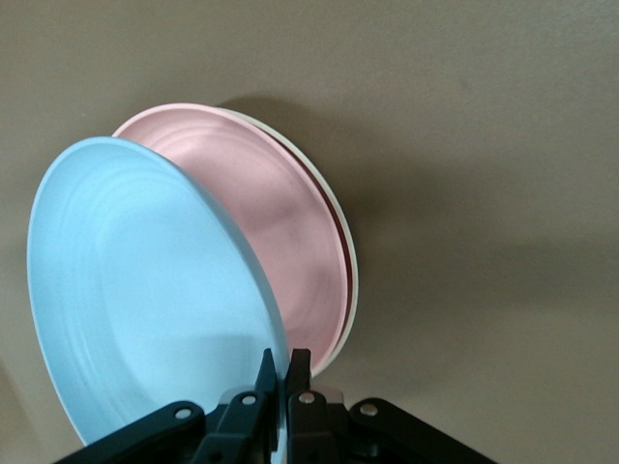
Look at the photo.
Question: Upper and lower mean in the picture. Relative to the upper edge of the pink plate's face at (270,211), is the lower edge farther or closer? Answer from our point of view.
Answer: farther

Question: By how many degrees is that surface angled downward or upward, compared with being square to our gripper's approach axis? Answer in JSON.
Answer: {"direction": "down", "degrees": 9}

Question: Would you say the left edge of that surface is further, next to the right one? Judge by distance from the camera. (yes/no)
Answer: yes

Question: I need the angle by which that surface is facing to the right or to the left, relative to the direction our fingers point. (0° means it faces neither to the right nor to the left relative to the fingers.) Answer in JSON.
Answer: {"direction": "left", "degrees": 25}

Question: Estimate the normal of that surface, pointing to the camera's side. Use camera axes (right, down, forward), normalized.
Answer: (-0.41, 0.25, -0.88)

